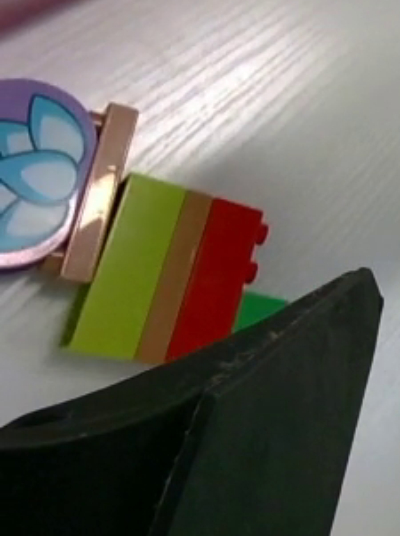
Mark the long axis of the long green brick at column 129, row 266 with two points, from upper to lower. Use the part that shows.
column 157, row 180 and column 100, row 356

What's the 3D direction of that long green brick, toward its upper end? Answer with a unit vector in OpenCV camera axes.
(0.23, -0.96, 0.14)

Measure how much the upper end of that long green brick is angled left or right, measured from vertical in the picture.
18° right.

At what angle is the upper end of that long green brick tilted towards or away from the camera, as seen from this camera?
7° away.

